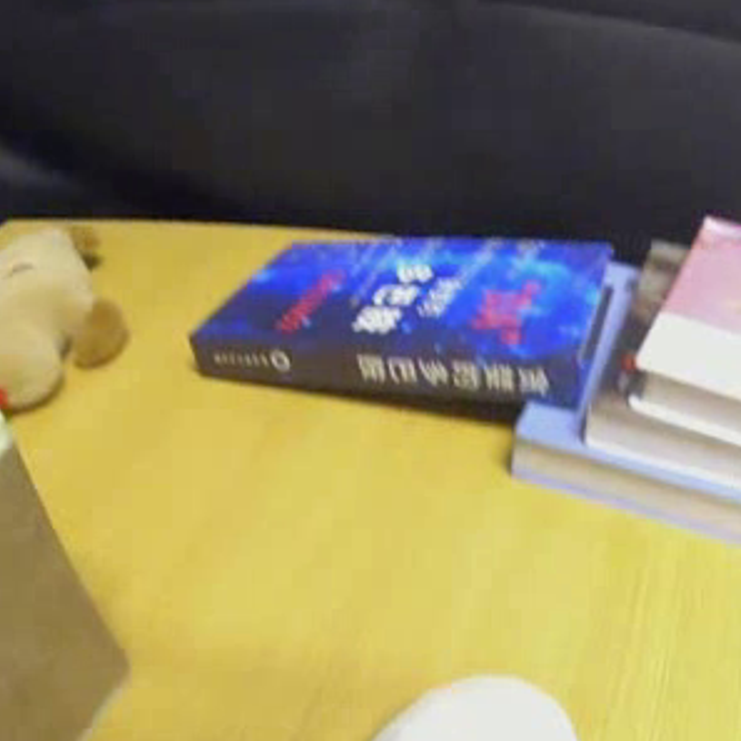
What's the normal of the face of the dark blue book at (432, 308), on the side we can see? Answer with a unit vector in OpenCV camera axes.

[-0.19, -0.84, -0.51]

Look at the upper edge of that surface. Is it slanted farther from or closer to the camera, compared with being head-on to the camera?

Farther

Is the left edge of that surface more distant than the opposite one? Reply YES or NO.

YES

